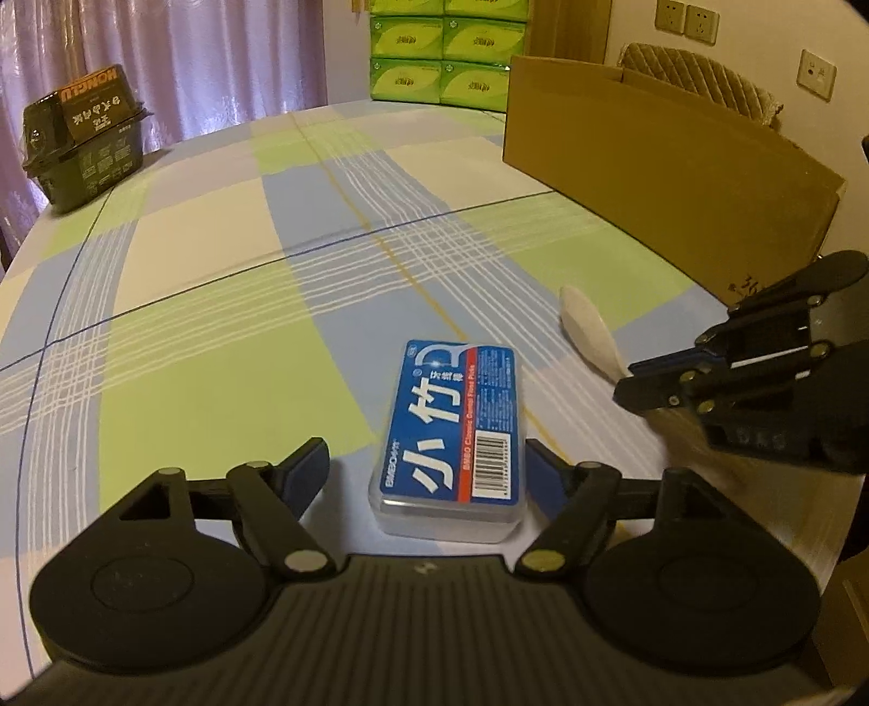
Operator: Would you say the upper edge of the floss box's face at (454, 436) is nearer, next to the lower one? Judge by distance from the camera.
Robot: no
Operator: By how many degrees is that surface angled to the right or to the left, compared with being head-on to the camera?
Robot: right by 7 deg
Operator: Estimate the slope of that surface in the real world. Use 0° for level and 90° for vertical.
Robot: 1 deg
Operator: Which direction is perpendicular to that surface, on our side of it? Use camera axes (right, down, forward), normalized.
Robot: [0.06, -0.68, -0.73]
